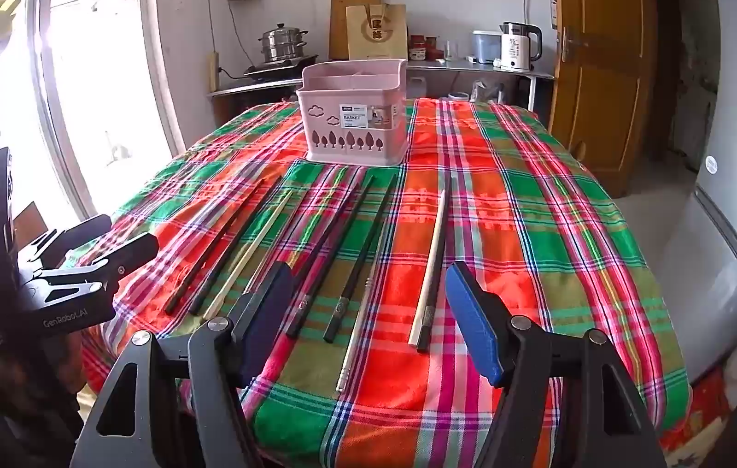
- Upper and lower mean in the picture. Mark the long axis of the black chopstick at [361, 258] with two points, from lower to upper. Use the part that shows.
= [326, 341] and [395, 173]
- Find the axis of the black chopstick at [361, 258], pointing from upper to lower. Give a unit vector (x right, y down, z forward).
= (-0.27, 0.65, -0.72)
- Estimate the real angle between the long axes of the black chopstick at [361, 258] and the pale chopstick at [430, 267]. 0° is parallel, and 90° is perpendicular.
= 2°
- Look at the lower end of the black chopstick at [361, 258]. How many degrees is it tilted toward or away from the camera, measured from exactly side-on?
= 46° toward the camera
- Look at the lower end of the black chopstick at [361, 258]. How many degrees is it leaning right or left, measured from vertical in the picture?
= 22° left
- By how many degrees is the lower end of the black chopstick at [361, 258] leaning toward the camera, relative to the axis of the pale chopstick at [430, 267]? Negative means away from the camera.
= 1
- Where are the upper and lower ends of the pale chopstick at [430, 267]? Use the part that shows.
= [444, 188] and [411, 346]
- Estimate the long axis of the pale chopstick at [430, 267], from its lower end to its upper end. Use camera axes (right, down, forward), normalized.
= (0.30, -0.65, 0.70)
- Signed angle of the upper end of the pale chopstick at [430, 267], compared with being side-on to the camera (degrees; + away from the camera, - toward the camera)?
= 46
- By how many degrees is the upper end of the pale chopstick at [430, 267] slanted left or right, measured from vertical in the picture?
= 12° right
